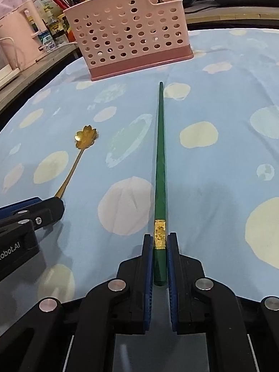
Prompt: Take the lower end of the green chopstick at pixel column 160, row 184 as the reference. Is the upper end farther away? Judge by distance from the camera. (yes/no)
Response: yes

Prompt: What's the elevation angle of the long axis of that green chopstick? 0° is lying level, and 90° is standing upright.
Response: 3°

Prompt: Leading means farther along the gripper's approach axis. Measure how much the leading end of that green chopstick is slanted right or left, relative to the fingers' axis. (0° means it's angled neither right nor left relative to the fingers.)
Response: 0°

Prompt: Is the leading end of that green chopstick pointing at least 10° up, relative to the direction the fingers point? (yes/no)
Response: yes

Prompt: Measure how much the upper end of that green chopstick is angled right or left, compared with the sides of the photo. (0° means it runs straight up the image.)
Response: 0°

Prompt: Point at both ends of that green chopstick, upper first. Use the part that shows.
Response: column 161, row 82 and column 159, row 285

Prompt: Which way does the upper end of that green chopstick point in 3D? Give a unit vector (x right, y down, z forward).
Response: [0.07, -0.75, 0.66]

